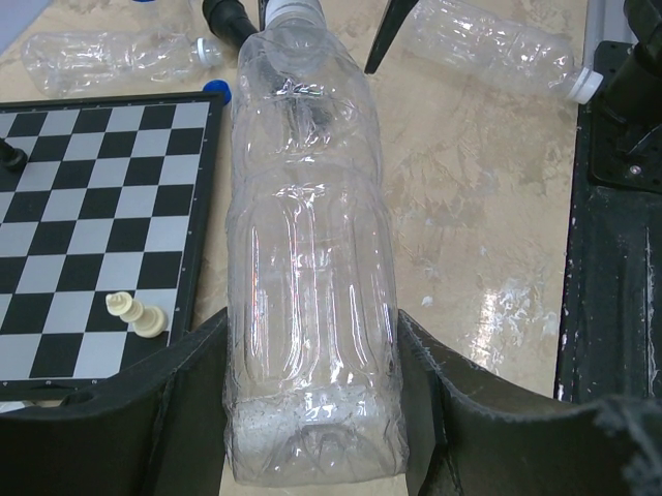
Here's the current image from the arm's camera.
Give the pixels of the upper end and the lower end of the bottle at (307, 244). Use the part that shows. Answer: (304, 0) and (310, 484)
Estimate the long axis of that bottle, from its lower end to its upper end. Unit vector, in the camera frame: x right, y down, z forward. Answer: (-0.03, -0.92, 0.39)
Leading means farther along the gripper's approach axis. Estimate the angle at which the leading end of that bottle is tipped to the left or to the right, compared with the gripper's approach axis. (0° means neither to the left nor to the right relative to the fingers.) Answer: left by 2°
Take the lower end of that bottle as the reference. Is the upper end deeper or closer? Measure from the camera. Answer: deeper
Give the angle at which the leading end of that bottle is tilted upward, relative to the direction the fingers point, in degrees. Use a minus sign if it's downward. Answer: 19
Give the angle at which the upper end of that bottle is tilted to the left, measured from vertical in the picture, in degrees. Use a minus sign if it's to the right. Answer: 1
